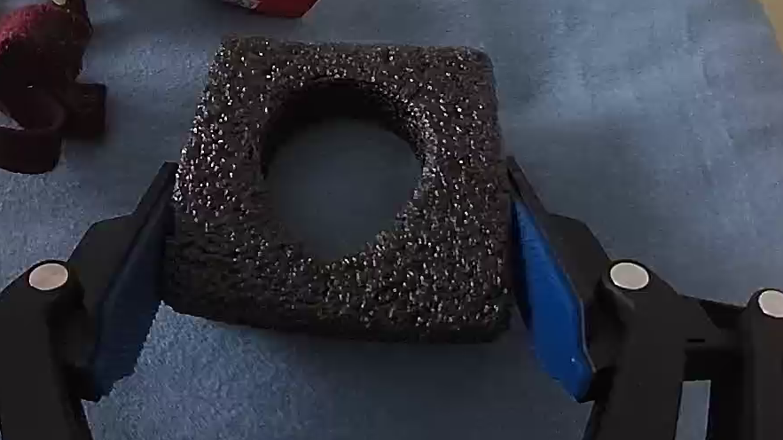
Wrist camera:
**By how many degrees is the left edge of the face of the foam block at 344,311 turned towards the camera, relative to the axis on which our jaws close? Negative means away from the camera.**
-3

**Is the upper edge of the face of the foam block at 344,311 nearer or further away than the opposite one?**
further away

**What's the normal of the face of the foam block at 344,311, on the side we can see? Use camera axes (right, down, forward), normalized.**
x=0.03, y=-0.42, z=-0.91

